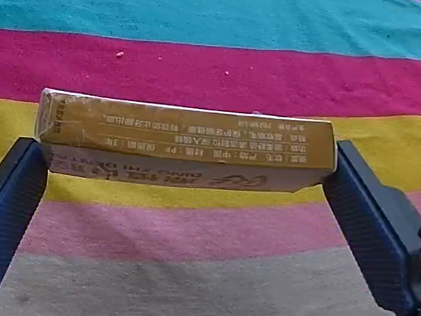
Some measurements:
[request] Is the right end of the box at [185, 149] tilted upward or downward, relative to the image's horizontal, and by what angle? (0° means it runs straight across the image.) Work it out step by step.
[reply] Ends: right [336, 158]; left [35, 129]
Result: Down by 5°
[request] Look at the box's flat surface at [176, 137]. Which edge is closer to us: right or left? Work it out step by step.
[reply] Normal (right, down, forward): (0.22, -0.25, -0.94)
Result: Left
